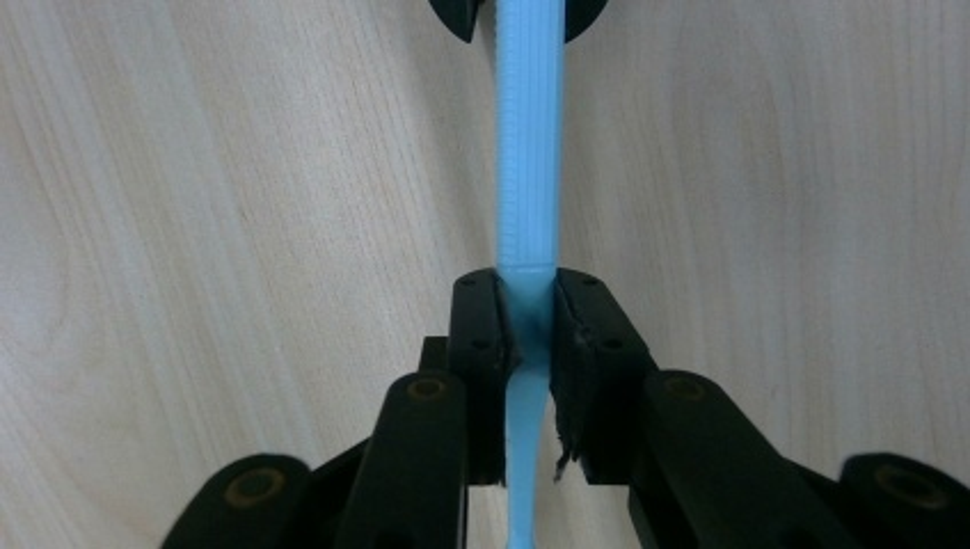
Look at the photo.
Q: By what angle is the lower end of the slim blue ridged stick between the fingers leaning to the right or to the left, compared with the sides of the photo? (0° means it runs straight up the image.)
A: left by 1°
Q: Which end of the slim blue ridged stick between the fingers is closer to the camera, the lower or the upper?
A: upper
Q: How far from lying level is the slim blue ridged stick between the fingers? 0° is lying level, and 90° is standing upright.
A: 4°
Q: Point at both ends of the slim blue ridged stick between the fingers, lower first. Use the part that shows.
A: column 523, row 548 and column 531, row 0
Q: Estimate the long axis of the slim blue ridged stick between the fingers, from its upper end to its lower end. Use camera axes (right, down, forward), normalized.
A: (0.01, 0.96, 0.26)
